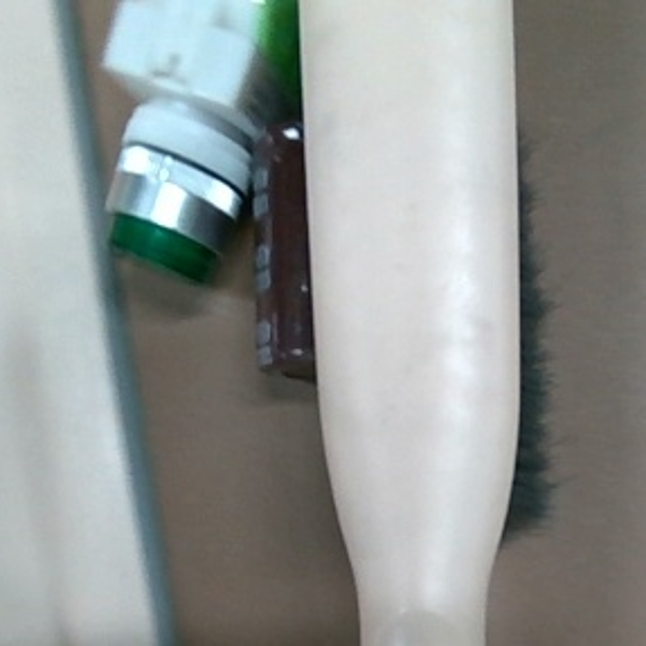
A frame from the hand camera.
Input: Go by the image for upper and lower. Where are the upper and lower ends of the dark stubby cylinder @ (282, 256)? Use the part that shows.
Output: (279, 121) and (285, 381)
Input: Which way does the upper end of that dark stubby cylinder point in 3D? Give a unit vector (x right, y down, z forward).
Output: (0.00, -0.99, 0.13)
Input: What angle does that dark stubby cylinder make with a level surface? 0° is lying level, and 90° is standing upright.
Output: 3 deg
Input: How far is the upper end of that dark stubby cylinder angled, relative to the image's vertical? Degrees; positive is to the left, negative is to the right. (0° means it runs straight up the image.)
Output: 1
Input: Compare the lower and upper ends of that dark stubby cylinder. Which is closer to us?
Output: lower
